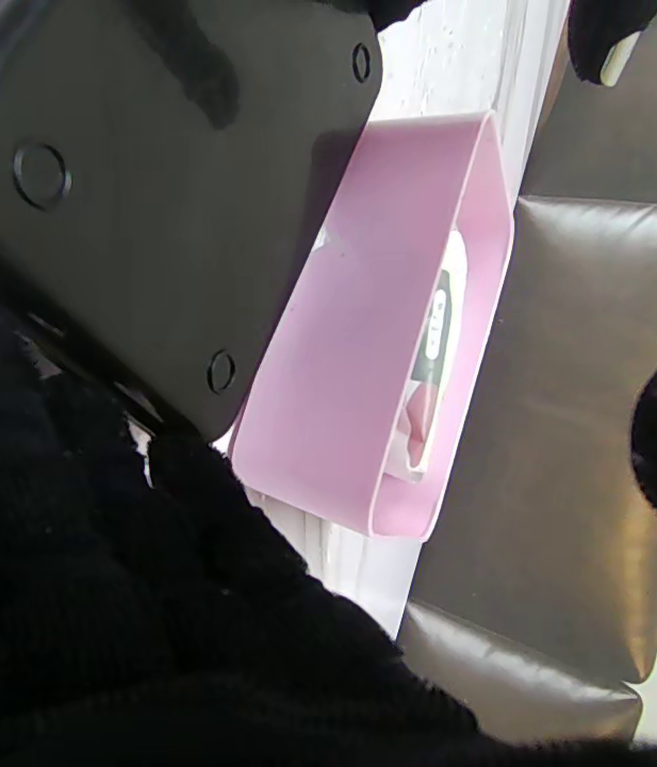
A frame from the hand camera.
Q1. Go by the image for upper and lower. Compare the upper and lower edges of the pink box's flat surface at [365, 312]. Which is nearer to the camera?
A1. Lower.

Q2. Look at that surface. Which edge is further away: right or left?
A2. Left.

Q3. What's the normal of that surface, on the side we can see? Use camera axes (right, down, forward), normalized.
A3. (-0.41, -0.24, -0.88)

